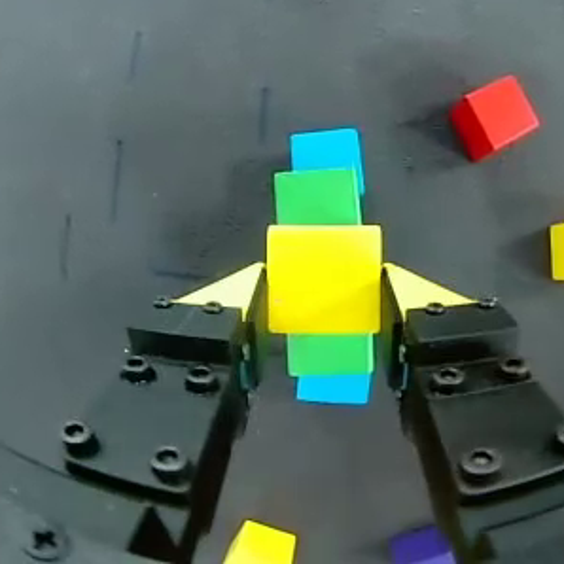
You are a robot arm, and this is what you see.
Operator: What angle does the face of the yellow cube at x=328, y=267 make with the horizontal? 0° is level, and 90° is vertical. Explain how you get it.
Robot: Normal (right, down, forward): x=-0.09, y=-0.24, z=-0.97
Up: x=-0.12, y=0.08, z=-0.99
Result: 19 deg
